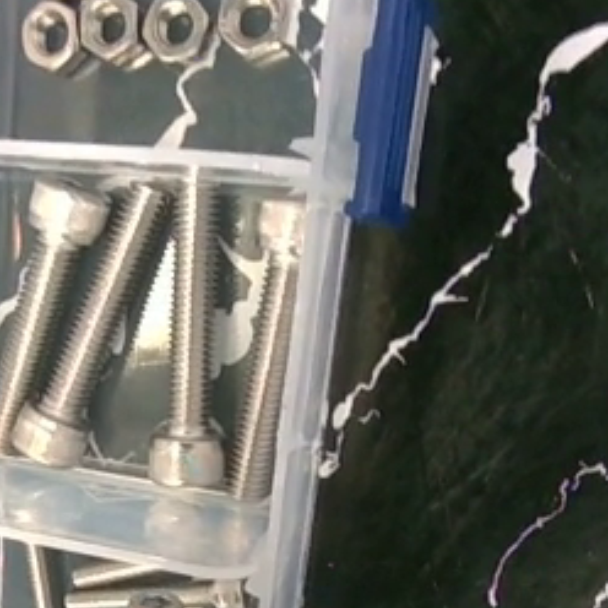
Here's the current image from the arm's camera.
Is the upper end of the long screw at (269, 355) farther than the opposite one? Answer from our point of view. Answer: no
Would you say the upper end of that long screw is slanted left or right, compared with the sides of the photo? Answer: right
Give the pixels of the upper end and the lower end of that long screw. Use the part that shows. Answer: (292, 201) and (247, 501)
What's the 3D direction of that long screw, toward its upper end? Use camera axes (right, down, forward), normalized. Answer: [0.14, -0.99, -0.09]
